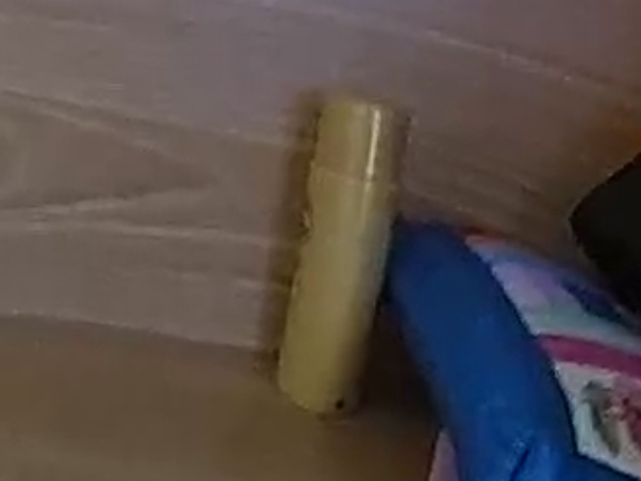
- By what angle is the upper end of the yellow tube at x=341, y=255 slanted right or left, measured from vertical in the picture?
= right by 10 deg
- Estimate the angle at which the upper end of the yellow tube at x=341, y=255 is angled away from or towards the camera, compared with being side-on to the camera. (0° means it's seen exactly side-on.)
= towards the camera by 12 deg
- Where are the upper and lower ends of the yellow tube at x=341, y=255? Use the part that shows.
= x=366, y=97 and x=311, y=415
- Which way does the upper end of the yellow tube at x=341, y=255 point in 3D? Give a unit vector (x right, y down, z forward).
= x=0.19, y=-0.96, z=-0.20
